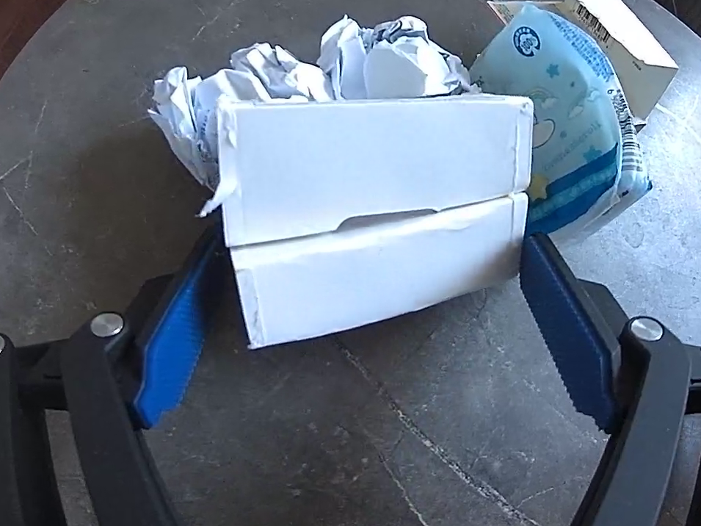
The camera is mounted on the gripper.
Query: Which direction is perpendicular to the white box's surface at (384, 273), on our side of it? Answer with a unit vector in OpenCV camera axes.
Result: (0.29, 0.36, -0.89)
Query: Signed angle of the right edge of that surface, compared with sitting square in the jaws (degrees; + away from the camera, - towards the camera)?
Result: 19
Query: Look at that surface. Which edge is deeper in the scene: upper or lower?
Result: lower
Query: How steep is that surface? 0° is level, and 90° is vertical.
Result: 45°
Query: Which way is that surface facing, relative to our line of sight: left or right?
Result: right
